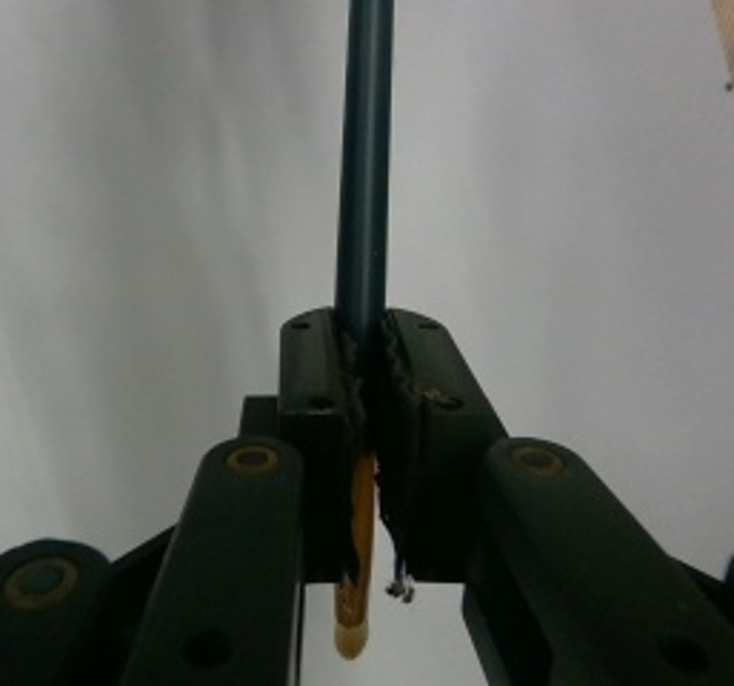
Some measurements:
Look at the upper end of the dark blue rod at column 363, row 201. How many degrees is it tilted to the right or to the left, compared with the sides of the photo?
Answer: 2 degrees right.
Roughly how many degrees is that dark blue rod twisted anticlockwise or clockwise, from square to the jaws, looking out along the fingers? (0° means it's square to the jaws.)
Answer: 2 degrees clockwise.
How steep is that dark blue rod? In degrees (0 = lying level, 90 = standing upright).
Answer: 3 degrees.
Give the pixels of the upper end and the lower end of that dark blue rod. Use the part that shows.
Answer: column 372, row 1 and column 355, row 378
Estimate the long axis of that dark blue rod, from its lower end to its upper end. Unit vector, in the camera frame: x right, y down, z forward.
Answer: (0.05, -0.99, -0.12)
